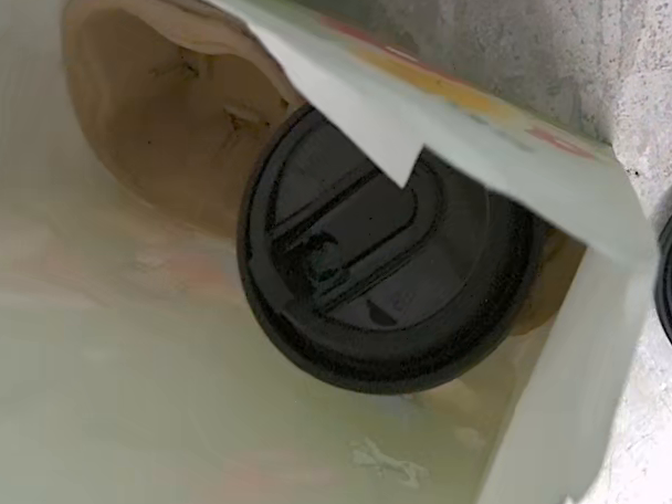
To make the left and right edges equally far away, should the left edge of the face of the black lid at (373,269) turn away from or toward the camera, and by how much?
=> Turn it toward the camera by 17 degrees
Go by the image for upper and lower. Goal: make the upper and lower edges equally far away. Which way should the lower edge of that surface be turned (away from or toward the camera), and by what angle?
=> Turn it toward the camera by 5 degrees
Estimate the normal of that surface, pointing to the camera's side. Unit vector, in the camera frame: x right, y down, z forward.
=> (-0.34, 0.05, -0.94)
